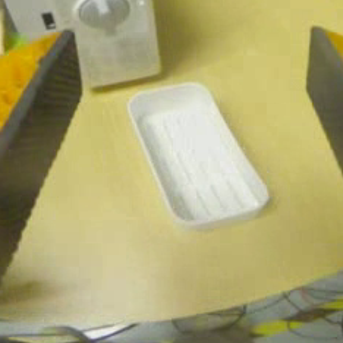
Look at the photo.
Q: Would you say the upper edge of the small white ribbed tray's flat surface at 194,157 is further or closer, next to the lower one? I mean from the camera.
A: Further
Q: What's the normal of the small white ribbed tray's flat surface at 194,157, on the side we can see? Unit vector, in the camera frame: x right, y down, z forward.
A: x=-0.04, y=-0.39, z=-0.92
